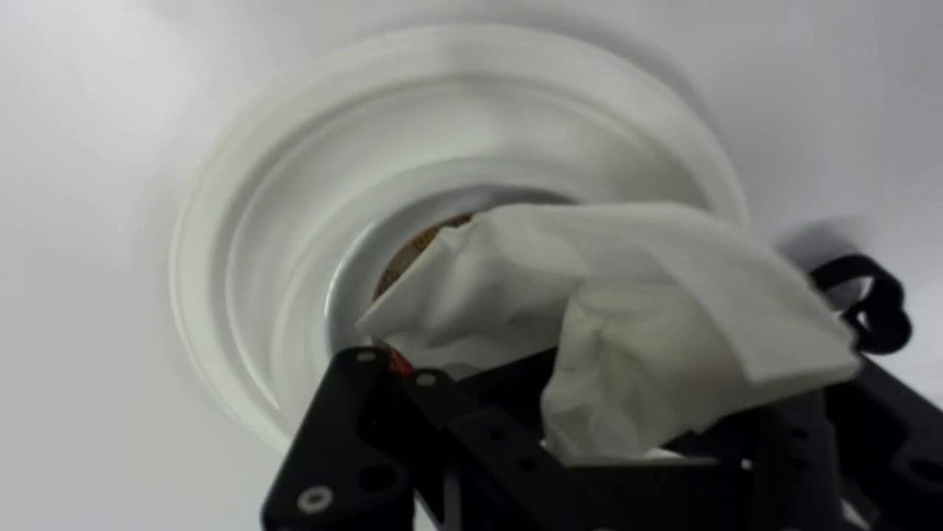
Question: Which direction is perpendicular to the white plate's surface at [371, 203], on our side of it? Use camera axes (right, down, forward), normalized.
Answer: x=0.07, y=0.49, z=-0.87

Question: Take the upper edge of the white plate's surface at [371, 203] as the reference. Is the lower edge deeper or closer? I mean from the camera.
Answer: Deeper

